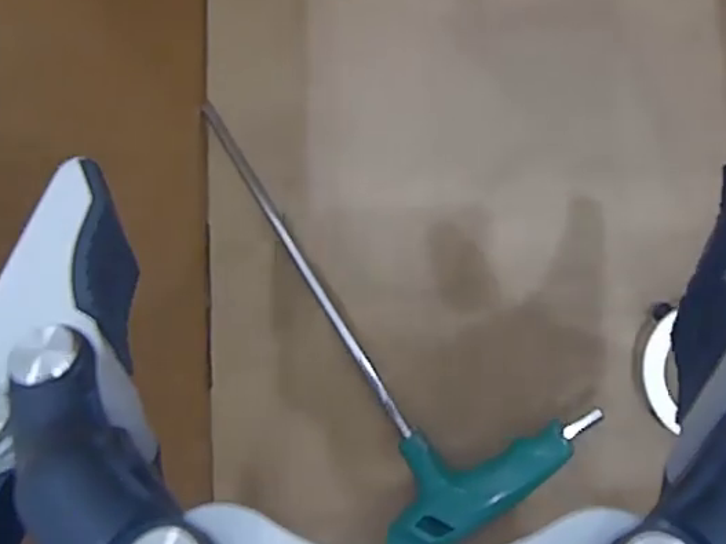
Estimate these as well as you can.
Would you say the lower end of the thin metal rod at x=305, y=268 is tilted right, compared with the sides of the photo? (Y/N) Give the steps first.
Ends: lower x=410, y=437; upper x=204, y=103
Result: Y
